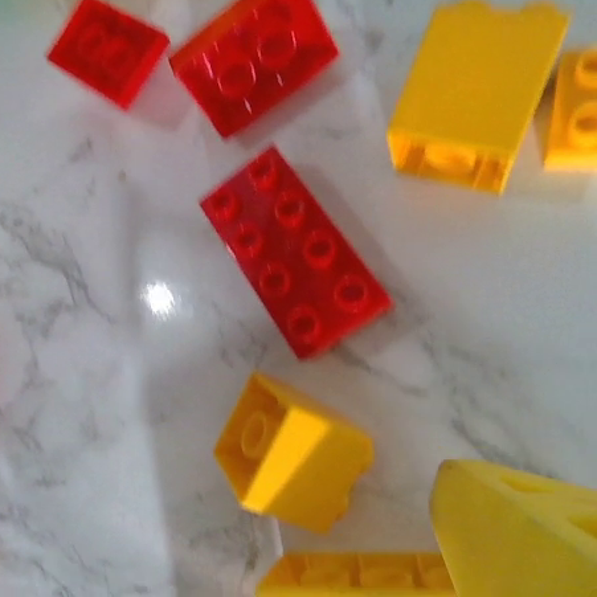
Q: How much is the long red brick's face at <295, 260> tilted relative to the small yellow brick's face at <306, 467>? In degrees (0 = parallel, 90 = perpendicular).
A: 43°.
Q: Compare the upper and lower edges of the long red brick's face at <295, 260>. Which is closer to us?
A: The lower edge.
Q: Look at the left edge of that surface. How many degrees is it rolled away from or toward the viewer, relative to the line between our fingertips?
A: 24° away from the viewer.
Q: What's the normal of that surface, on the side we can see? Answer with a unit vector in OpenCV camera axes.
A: x=-0.20, y=-0.15, z=-0.97
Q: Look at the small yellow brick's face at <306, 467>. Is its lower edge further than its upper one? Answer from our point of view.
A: Yes.
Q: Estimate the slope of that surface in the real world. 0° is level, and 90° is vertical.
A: 44°.
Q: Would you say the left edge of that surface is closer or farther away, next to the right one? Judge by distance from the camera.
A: Closer.
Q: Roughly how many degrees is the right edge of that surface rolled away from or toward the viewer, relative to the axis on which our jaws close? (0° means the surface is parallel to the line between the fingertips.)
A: 13° away from the viewer.
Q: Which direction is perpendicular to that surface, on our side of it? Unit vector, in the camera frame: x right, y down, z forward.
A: x=0.43, y=0.21, z=-0.88
